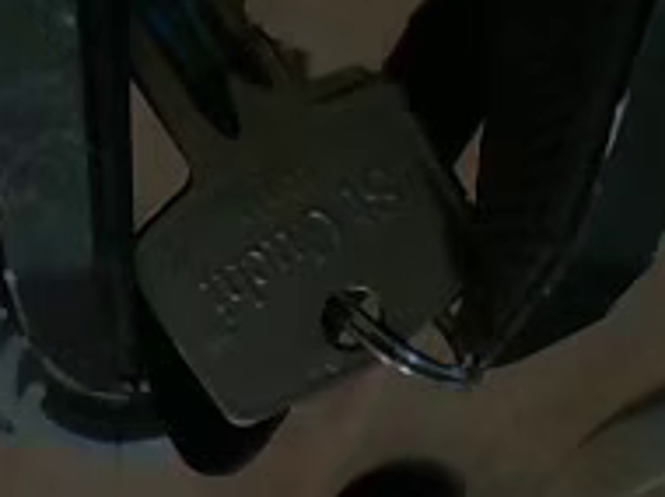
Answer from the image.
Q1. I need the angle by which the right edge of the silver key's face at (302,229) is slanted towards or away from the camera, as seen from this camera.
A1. Away by 4 degrees.

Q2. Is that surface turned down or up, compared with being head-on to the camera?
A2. Down.

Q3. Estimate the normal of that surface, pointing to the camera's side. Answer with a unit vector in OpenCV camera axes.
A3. [0.09, 0.18, -0.98]

